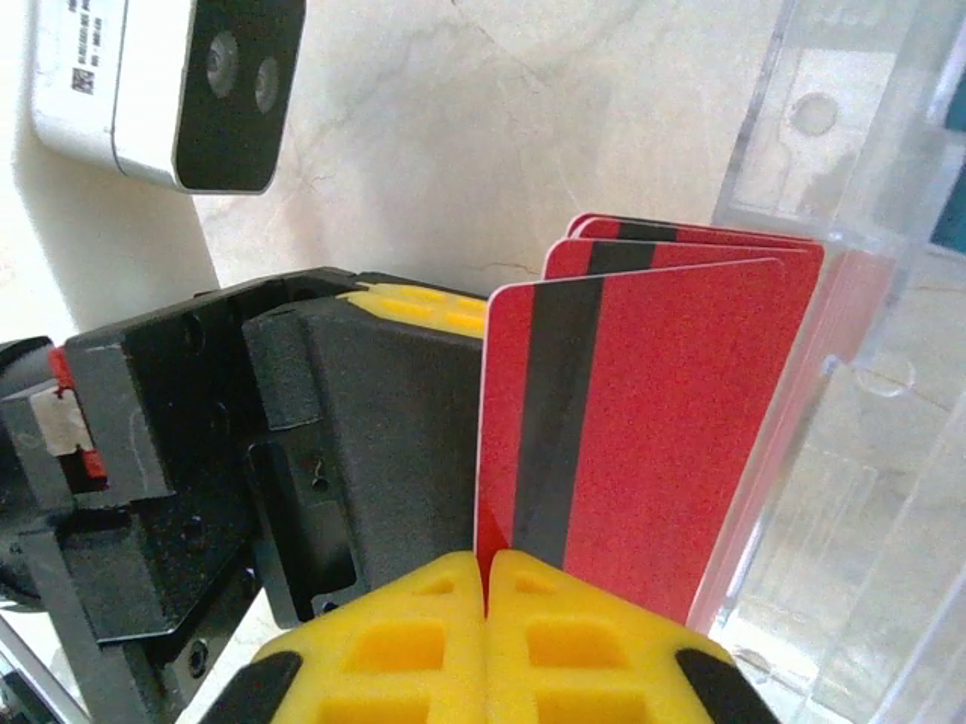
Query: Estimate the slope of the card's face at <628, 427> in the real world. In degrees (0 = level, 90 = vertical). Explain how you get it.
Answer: Normal (right, down, forward): x=0.29, y=0.40, z=-0.87
Up: x=-0.54, y=0.22, z=-0.81
Result: 51 degrees
